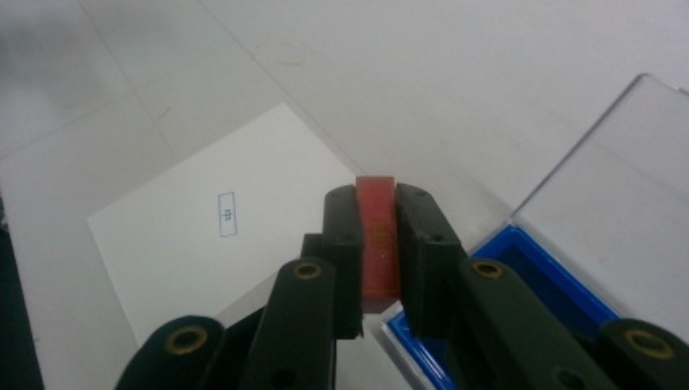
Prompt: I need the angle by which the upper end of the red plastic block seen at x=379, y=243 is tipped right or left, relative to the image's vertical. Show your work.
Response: Ends: upper x=375, y=177; lower x=383, y=312
Result: left by 3°

